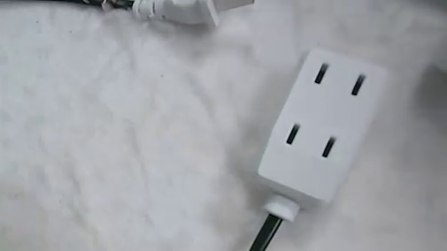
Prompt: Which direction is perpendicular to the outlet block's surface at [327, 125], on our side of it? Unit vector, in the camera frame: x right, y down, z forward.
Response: [-0.13, -0.27, -0.95]

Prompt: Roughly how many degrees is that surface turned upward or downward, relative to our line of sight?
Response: 15° upward.

